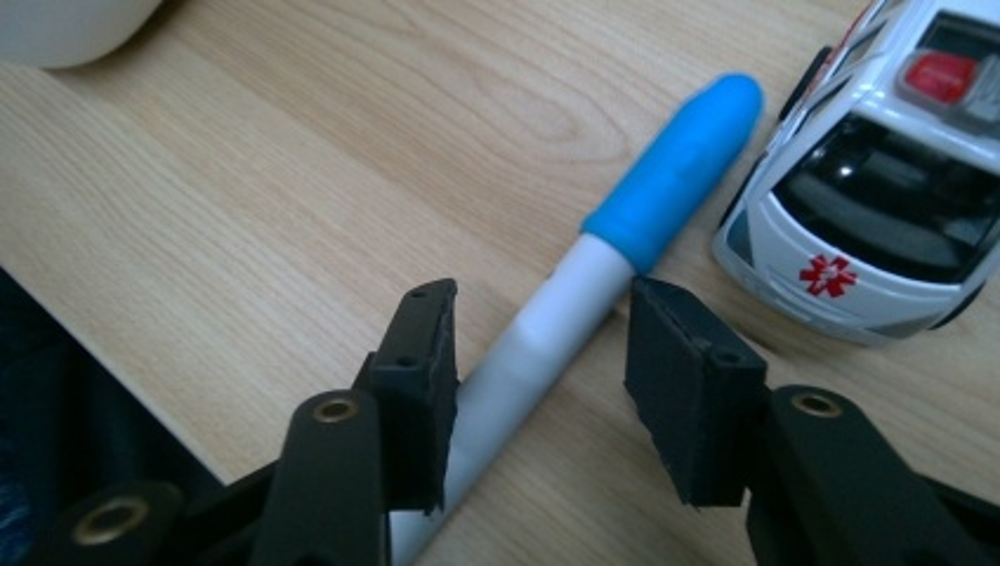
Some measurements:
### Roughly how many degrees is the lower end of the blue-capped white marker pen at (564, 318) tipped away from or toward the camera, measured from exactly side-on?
toward by 4 deg

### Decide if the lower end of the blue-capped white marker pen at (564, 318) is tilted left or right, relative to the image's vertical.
left

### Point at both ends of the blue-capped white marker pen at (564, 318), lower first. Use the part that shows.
(388, 556) and (743, 74)

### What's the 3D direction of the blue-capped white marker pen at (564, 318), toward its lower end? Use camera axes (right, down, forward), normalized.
x=-0.60, y=0.80, z=-0.04

